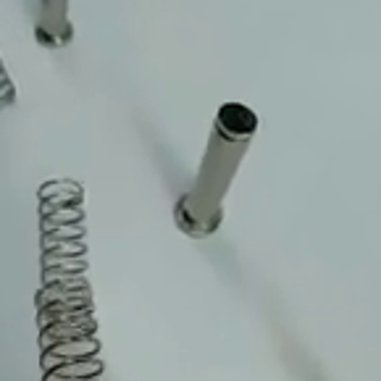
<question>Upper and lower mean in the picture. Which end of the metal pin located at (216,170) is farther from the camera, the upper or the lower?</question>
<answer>lower</answer>
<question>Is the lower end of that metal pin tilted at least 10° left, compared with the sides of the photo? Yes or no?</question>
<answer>yes</answer>
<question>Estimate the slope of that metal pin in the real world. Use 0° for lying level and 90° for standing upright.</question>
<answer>90°</answer>
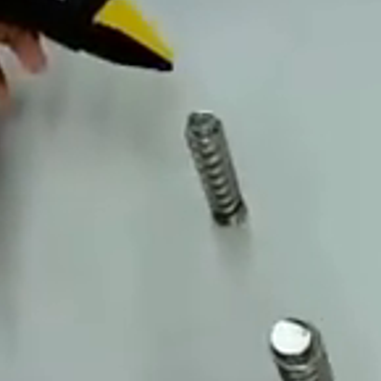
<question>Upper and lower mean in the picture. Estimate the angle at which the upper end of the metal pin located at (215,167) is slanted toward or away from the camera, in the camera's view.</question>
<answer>toward by 43°</answer>
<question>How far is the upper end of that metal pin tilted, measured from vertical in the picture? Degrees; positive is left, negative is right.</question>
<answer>18</answer>
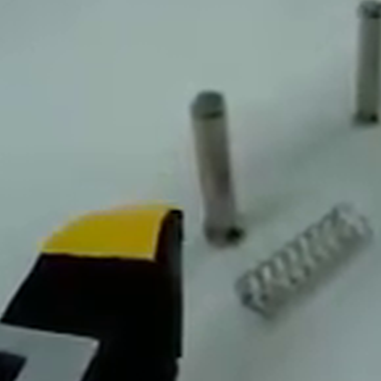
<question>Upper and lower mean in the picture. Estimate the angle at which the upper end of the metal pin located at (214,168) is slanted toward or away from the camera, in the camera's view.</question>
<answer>toward by 40°</answer>
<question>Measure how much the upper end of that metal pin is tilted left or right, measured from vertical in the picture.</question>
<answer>left by 8°</answer>
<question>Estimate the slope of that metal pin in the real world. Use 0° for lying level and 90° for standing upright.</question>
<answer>88°</answer>
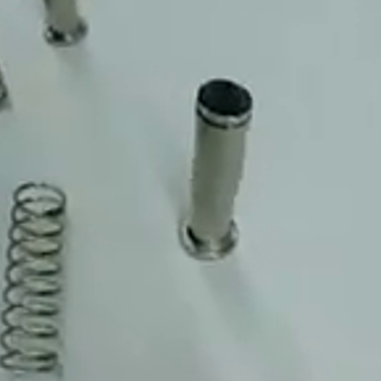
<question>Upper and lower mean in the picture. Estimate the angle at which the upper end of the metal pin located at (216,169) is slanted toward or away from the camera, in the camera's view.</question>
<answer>toward by 55°</answer>
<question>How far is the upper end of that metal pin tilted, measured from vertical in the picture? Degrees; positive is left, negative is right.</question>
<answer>-9</answer>
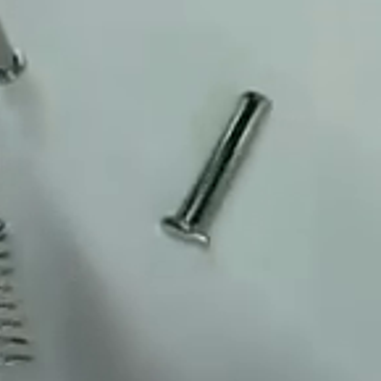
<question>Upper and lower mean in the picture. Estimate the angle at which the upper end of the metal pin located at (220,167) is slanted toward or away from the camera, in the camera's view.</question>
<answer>away by 18°</answer>
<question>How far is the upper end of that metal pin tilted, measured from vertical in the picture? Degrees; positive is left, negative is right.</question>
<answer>-29</answer>
